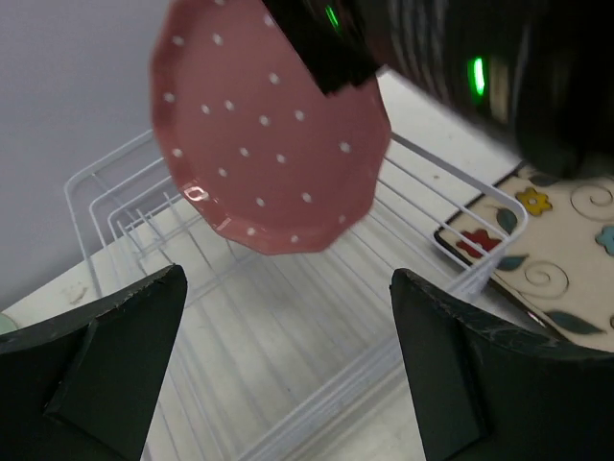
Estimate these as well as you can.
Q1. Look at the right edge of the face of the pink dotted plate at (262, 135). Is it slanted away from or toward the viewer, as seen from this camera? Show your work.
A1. Normal (right, down, forward): x=-0.44, y=0.40, z=-0.80
Result: toward

